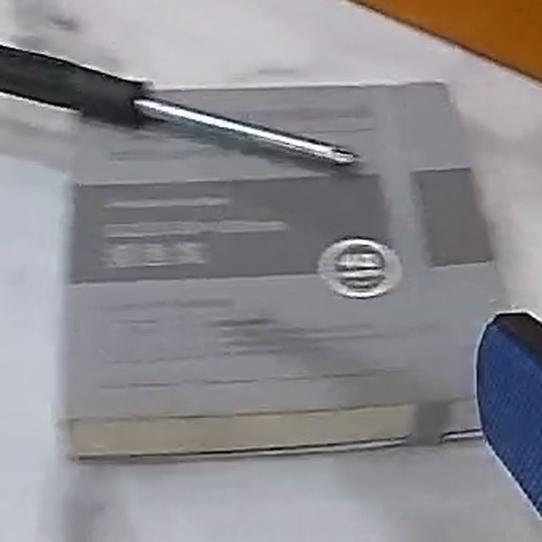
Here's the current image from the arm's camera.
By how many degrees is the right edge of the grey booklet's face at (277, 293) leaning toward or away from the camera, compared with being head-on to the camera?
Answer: away from the camera by 2°
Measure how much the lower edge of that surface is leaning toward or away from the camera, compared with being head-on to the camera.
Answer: toward the camera by 36°
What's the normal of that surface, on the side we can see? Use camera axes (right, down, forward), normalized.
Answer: x=0.02, y=-0.60, z=-0.80
